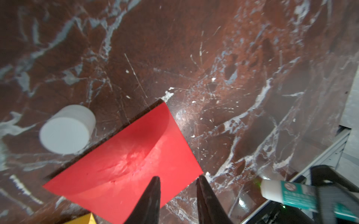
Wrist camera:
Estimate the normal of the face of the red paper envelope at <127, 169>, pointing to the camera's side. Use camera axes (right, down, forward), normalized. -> [0.40, 0.35, -0.85]
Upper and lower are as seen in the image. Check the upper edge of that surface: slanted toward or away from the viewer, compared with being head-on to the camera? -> Toward.
